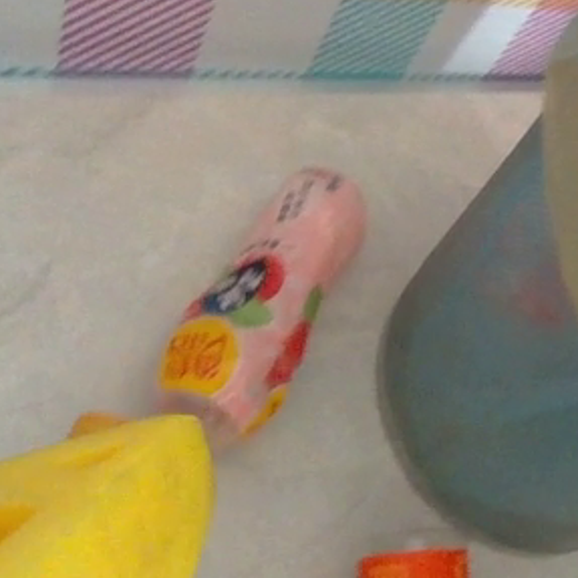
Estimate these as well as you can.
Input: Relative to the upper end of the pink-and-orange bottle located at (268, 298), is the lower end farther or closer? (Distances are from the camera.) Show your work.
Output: Ends: lower (189, 433); upper (340, 175)
Axis, upper to lower (right, down, forward): [-0.41, 0.74, -0.53]
Result: closer
